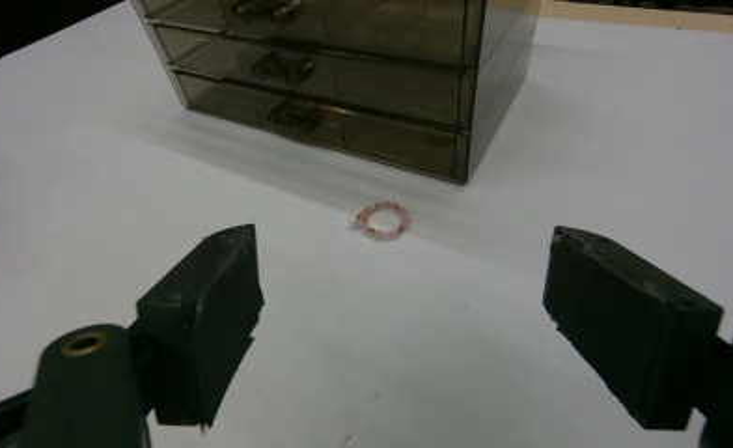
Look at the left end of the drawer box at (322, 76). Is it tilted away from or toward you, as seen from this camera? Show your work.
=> Ends: left (155, 44); right (470, 104)
Axis, right to left (right, down, forward): (-0.87, -0.30, 0.39)
Result: Away
